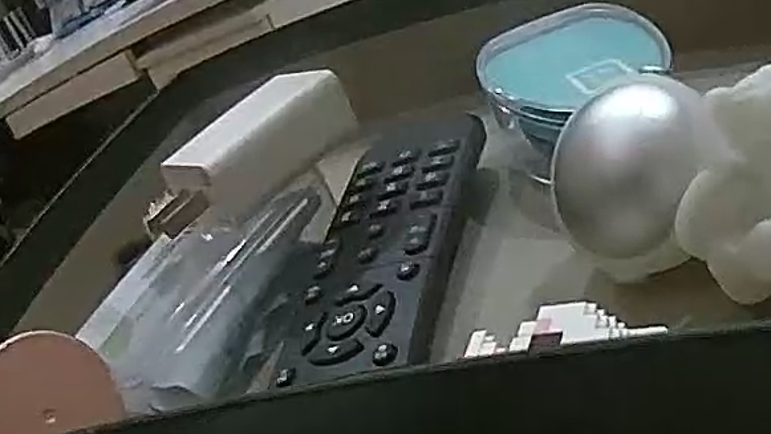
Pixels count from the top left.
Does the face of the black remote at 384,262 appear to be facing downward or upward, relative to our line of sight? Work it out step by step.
Normal (right, down, forward): [-0.40, -0.77, -0.49]
Result: Up.
